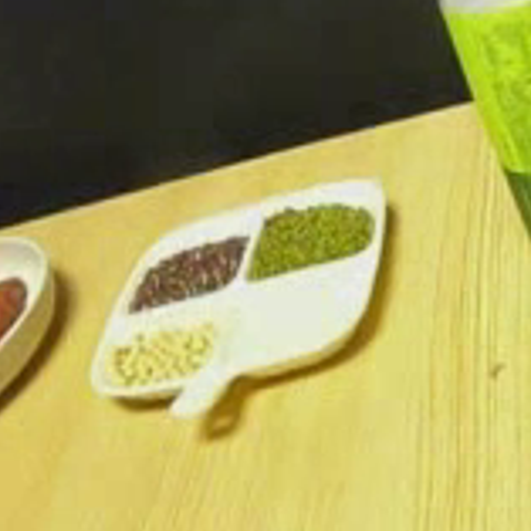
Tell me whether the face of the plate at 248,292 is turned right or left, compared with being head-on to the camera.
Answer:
left
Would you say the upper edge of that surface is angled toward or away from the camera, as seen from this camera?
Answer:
away from the camera
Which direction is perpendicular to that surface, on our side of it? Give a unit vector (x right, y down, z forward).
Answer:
[-0.44, -0.75, -0.49]
